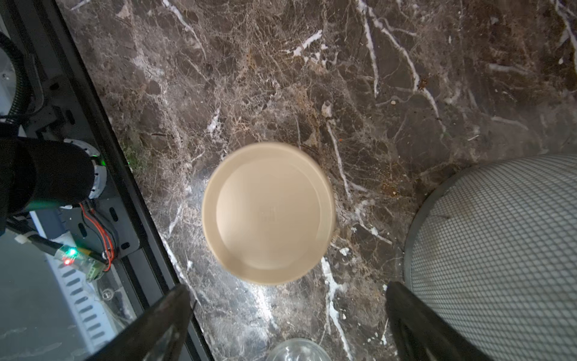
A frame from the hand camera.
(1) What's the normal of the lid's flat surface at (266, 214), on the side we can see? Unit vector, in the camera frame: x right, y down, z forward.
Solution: (-0.03, 0.08, -1.00)
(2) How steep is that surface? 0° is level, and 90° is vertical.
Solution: 2 degrees.
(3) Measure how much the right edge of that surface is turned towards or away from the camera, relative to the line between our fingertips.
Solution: Towards by 2 degrees.
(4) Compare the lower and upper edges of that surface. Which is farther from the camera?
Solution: Lower.
